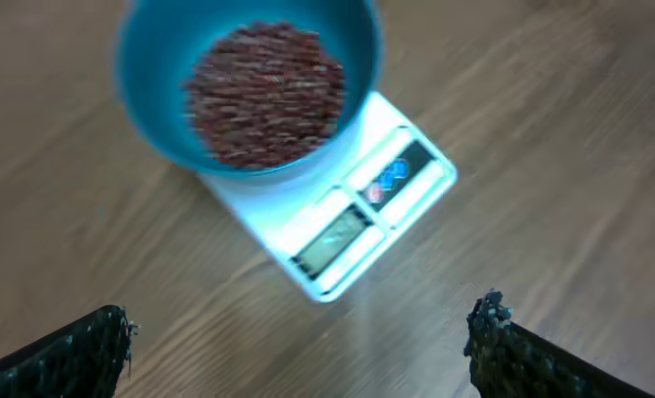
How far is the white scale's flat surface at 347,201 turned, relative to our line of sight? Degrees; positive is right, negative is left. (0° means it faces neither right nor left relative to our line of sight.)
8
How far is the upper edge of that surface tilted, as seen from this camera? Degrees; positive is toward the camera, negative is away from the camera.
-7
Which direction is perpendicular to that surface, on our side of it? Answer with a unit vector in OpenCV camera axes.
(0.09, -0.13, -0.99)
